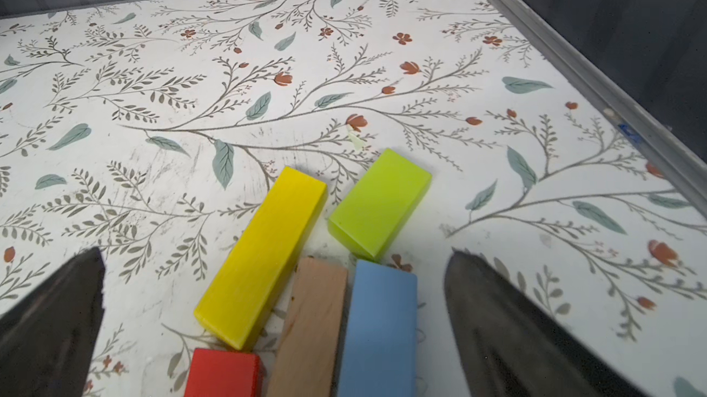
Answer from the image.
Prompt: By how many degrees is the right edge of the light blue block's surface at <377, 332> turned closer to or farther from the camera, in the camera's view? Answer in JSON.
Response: {"direction": "farther", "degrees": 3}

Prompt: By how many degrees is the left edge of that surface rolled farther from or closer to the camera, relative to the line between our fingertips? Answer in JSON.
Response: {"direction": "farther", "degrees": 7}

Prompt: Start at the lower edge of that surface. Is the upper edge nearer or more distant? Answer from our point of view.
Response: More distant.

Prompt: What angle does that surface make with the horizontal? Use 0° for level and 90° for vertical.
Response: 2 degrees.

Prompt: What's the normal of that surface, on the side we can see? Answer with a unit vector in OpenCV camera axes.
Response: [0.01, -0.56, -0.83]

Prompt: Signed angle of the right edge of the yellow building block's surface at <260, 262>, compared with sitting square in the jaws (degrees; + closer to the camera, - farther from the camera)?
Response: 6

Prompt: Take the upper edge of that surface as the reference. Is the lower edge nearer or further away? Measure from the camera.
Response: Nearer.

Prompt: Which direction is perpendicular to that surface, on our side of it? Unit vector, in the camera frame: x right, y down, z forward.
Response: [0.03, -0.54, -0.84]

